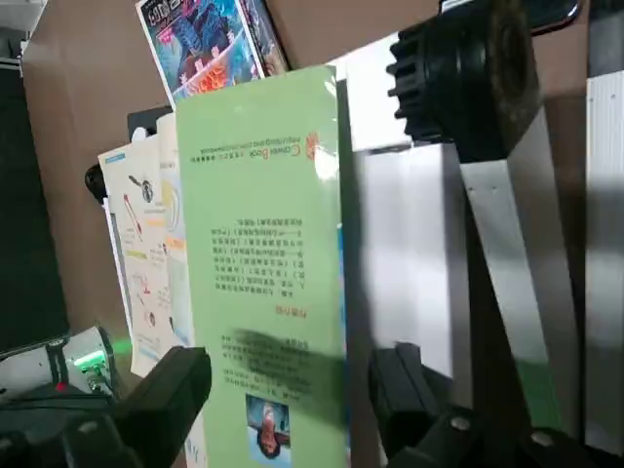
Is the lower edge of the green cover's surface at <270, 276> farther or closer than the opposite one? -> Farther.
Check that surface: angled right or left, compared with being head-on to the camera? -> Left.
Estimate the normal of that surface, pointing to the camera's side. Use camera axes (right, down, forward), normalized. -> (-0.50, 0.12, -0.86)
